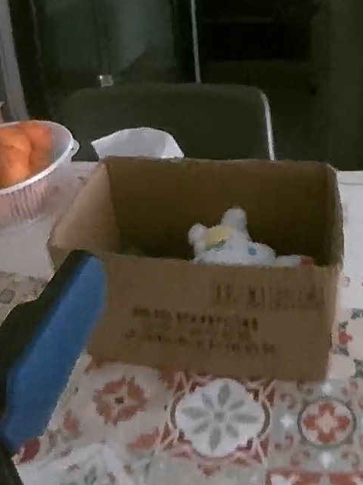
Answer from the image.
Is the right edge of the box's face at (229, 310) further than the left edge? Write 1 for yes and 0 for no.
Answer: 0
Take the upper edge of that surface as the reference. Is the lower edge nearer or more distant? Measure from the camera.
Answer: More distant
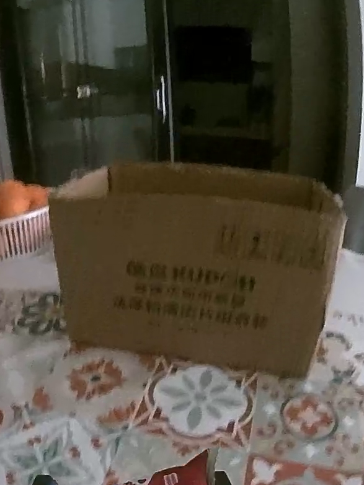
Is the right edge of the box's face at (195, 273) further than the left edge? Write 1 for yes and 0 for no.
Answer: 0
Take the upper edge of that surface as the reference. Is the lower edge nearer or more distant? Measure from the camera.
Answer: More distant
